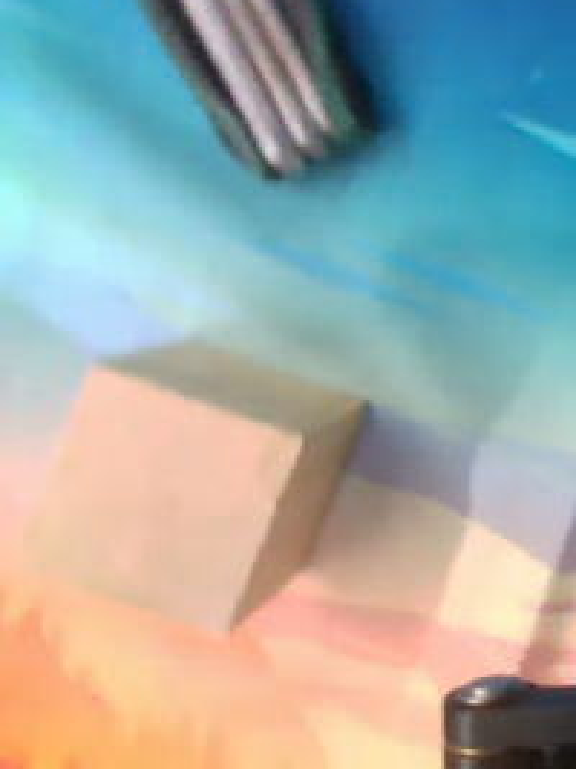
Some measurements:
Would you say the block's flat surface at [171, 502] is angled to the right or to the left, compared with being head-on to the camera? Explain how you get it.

Normal (right, down, forward): (-0.32, 0.14, -0.94)
Result: left

